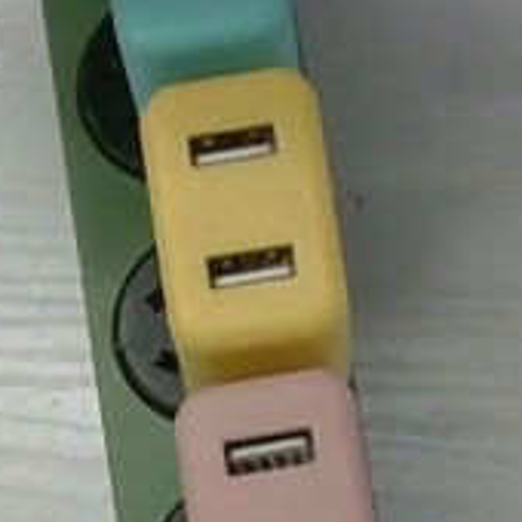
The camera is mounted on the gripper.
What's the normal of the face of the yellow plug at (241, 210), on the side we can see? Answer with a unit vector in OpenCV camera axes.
x=-0.05, y=-0.36, z=-0.93
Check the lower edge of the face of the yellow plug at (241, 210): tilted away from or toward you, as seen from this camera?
toward
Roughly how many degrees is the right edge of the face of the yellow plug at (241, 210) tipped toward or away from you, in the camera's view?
toward by 4°
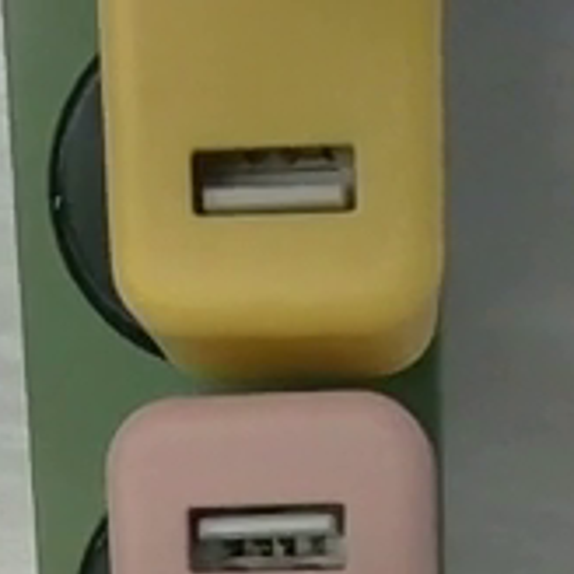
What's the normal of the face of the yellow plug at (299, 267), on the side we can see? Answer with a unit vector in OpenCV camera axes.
x=-0.02, y=-0.12, z=-0.99
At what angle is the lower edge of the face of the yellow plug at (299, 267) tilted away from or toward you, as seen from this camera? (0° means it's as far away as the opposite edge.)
toward by 8°
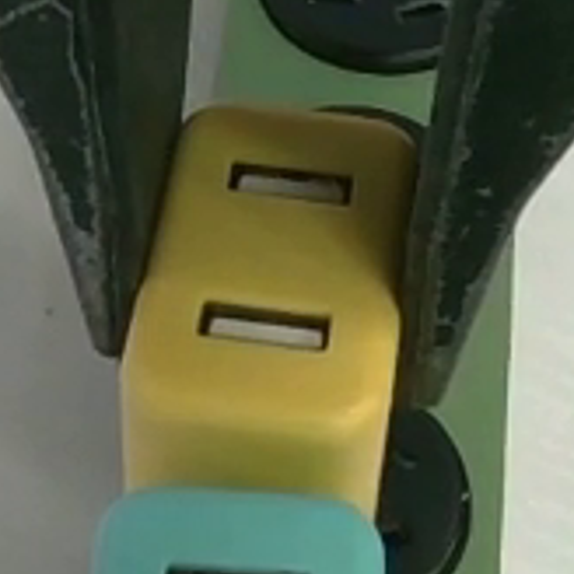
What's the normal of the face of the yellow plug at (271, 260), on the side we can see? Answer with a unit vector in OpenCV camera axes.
x=0.10, y=-0.54, z=-0.84
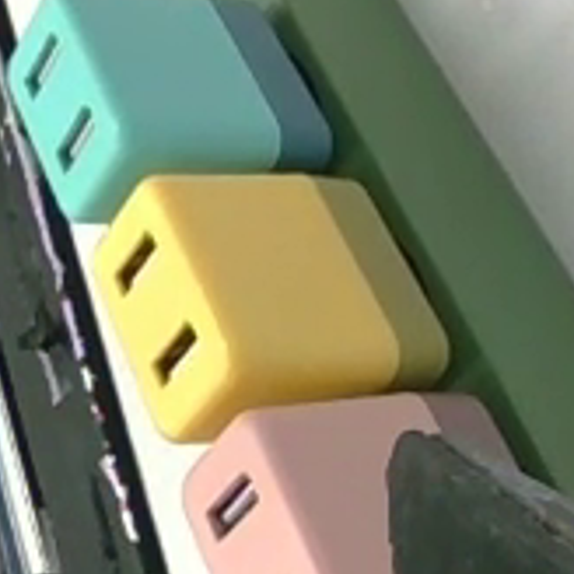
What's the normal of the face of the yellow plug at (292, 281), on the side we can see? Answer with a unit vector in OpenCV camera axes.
x=0.47, y=-0.60, z=-0.64
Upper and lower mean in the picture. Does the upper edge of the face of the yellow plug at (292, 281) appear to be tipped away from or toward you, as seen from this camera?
away
